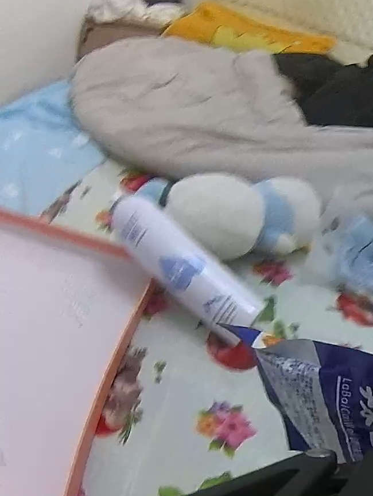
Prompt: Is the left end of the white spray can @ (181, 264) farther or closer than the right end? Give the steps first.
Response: Ends: left (118, 200); right (249, 326)
Axis, right to left (right, down, forward): (-0.71, -0.64, 0.29)
Result: Farther

